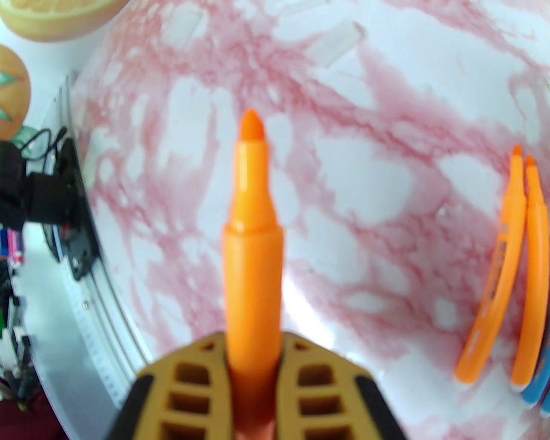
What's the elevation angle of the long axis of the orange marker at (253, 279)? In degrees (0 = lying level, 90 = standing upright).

12°.

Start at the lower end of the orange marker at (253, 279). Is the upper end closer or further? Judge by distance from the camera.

Closer.

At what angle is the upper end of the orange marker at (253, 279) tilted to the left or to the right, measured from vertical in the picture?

0°.

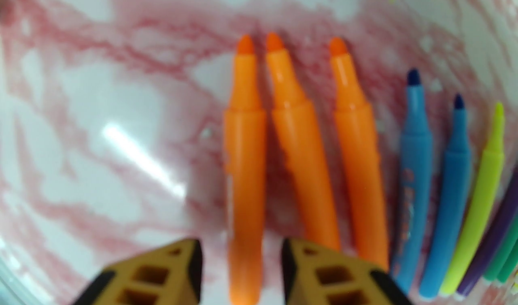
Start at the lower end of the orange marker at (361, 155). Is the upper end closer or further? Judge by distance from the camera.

Closer.

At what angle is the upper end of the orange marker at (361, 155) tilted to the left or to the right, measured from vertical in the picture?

9° left.

